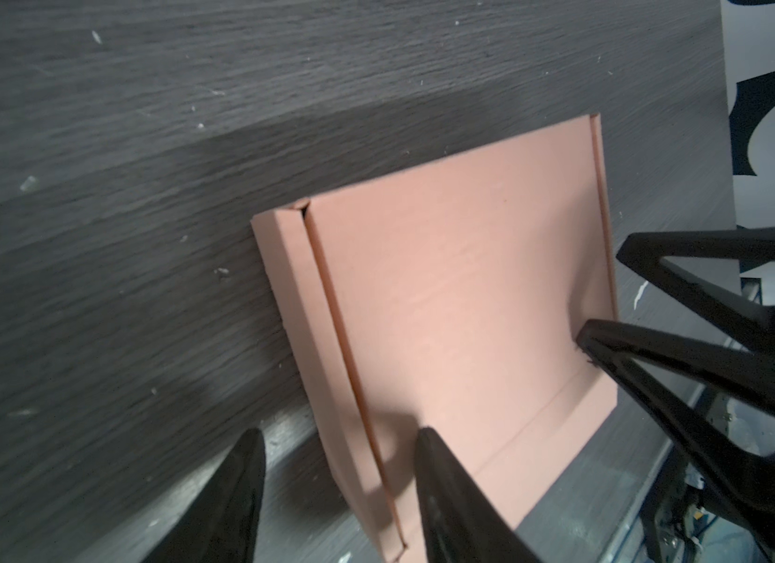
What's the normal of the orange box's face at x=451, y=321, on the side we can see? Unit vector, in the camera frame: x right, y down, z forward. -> [0.60, 0.08, -0.79]
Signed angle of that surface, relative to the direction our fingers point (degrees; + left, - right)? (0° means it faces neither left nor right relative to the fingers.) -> -29
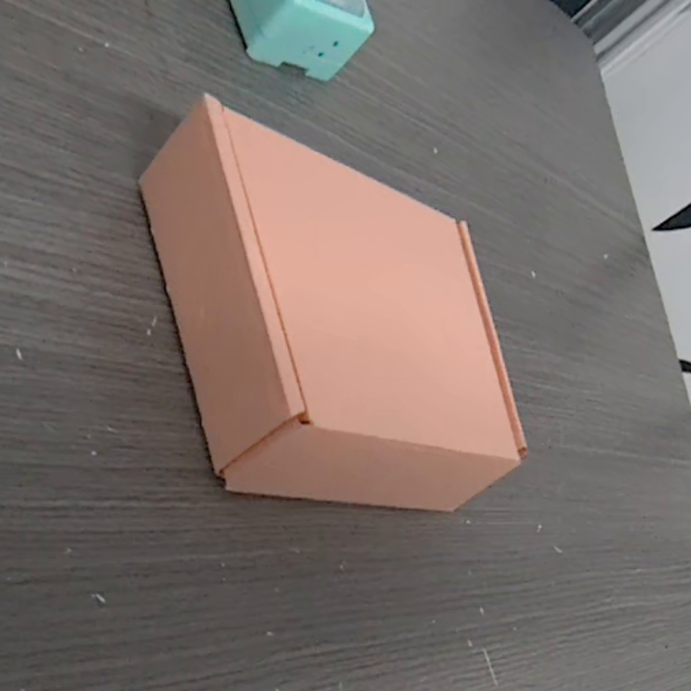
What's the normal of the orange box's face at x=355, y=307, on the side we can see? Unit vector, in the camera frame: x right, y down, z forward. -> [0.73, -0.46, -0.51]
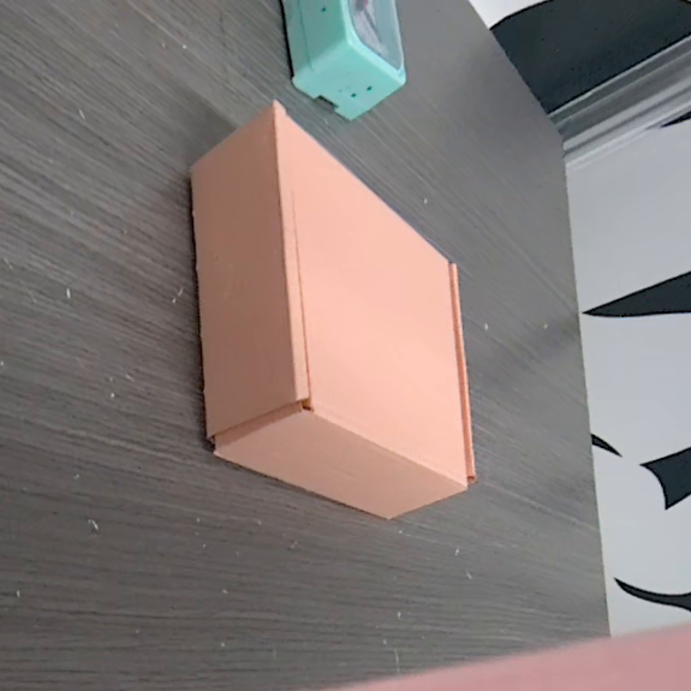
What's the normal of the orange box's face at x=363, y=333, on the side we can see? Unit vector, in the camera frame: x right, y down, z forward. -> [0.86, -0.30, -0.41]
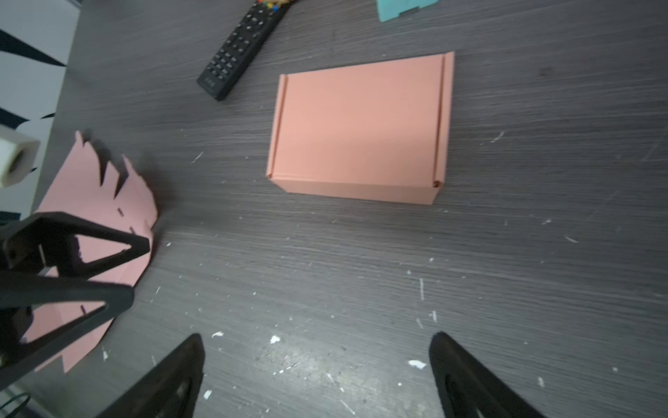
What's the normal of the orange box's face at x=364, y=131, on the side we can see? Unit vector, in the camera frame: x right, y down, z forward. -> [-0.29, -0.17, -0.94]
